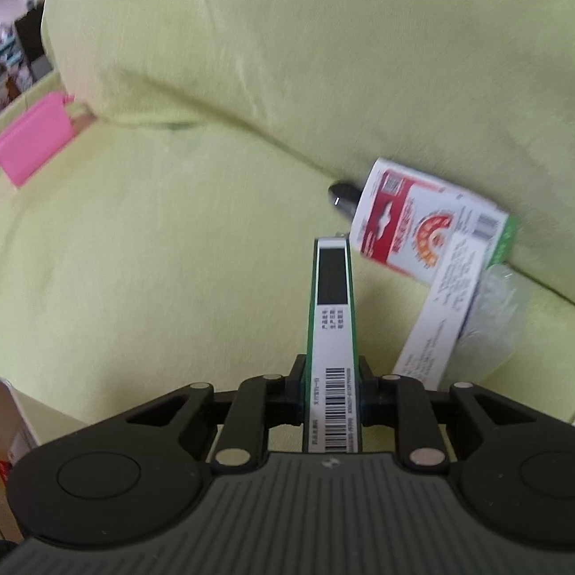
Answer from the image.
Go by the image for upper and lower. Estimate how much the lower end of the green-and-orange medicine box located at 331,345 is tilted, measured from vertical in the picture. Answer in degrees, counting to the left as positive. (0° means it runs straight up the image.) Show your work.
Ends: lower 331,452; upper 332,237
Result: 0
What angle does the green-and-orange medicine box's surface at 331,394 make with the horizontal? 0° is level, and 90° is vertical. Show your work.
Normal (right, down, forward): [-0.14, -0.77, -0.62]
Up: [-0.19, -0.52, -0.83]
Result: 19 deg
